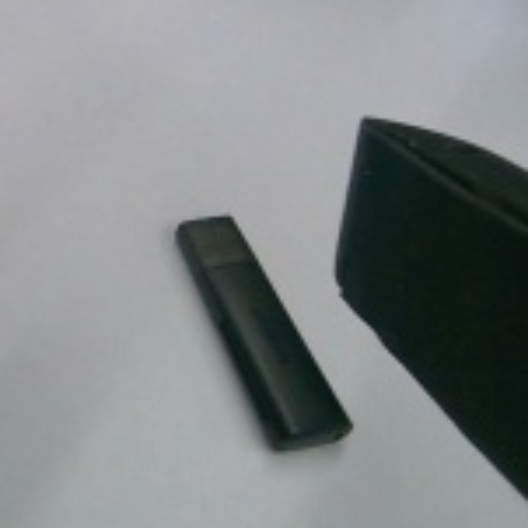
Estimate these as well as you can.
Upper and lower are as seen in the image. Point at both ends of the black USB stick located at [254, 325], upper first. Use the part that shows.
[199, 216] and [316, 447]
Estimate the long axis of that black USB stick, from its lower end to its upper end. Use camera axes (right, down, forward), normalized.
[-0.39, -0.80, 0.46]
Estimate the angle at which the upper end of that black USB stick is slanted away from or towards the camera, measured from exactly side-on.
25 degrees away from the camera.
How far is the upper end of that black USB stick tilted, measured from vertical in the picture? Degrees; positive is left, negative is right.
27
